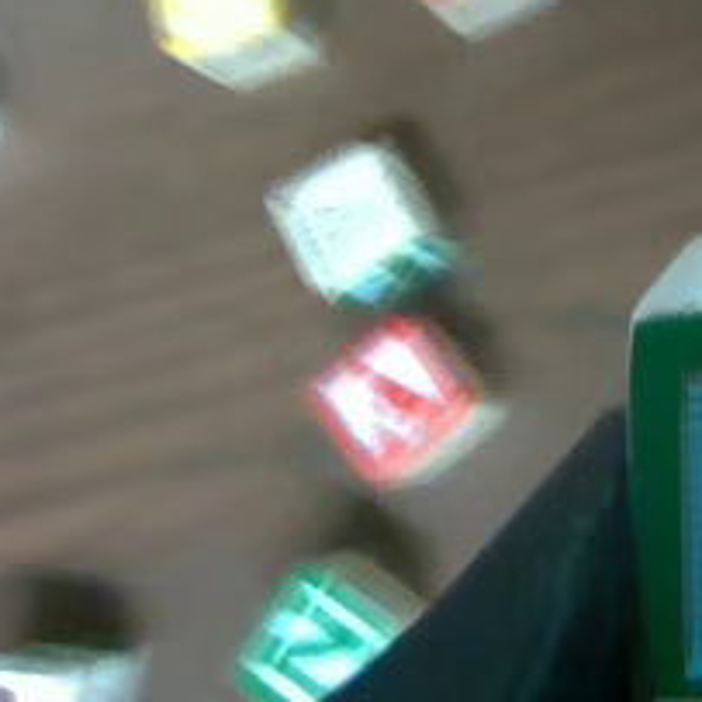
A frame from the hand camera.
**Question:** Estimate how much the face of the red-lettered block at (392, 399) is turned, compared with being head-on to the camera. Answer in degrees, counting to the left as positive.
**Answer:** 23

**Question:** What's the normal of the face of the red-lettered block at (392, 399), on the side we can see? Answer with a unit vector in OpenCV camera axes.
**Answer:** [-0.42, -0.06, -0.91]

